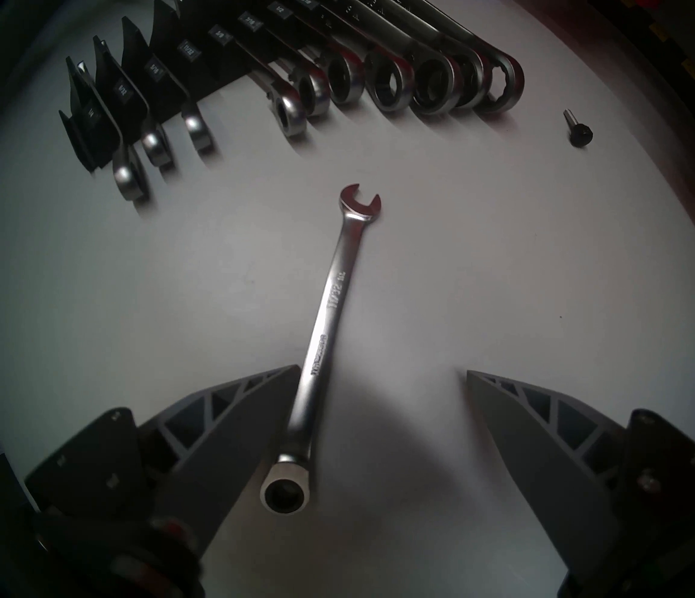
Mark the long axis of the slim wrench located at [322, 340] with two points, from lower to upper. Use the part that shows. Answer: [279, 513] and [364, 186]
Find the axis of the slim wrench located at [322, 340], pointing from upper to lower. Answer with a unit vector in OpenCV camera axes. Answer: x=-0.24, y=0.94, z=-0.22
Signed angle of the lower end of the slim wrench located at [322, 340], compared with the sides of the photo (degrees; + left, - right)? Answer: 15
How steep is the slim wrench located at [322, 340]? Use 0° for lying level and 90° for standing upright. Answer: 1 degree
